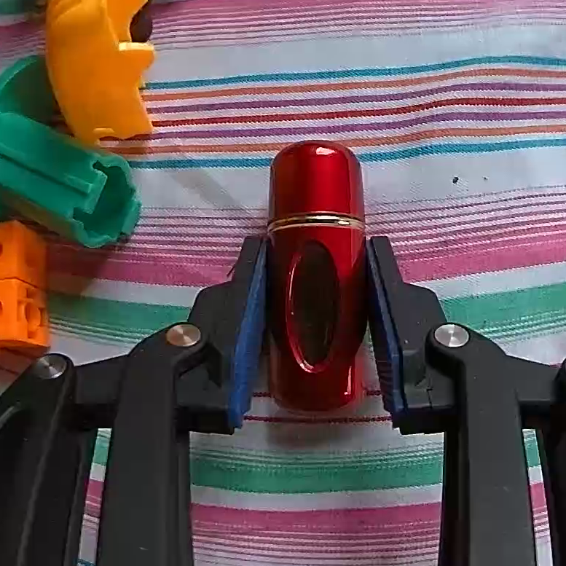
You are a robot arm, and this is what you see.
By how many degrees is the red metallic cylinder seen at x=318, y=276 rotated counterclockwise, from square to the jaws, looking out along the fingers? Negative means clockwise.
-4

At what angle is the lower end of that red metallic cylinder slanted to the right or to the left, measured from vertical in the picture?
left by 3°

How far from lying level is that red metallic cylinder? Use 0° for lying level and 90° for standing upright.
1°

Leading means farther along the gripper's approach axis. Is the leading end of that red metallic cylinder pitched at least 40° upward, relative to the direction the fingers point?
yes

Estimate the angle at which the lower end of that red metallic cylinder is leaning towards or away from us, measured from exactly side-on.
towards by 3°

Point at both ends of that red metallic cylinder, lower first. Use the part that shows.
x=309, y=410 and x=325, y=141

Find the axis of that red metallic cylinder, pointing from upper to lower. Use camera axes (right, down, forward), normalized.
[-0.07, 1.00, -0.02]

